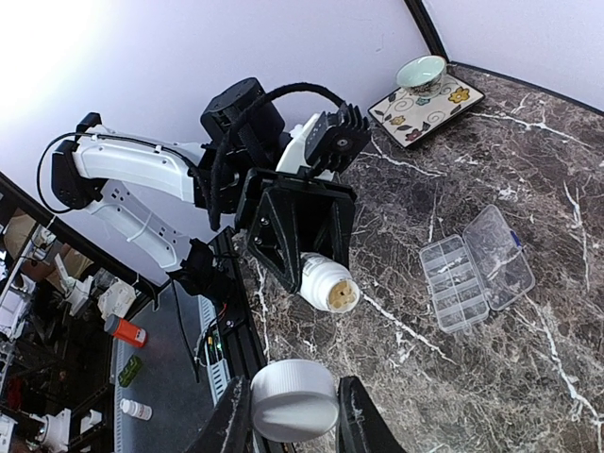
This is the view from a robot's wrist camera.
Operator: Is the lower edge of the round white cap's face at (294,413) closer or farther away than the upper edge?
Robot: farther away
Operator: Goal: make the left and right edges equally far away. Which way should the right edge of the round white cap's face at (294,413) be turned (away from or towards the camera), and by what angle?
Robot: turn it towards the camera by 5 deg
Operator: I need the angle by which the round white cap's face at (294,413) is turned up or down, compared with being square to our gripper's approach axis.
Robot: up by 10 deg
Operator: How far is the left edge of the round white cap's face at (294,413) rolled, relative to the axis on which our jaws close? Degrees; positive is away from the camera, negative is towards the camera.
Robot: -3
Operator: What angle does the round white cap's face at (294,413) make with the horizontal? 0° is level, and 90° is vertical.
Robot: 66 deg
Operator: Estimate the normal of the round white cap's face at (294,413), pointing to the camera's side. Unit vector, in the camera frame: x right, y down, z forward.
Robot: (0.08, 0.27, -0.96)
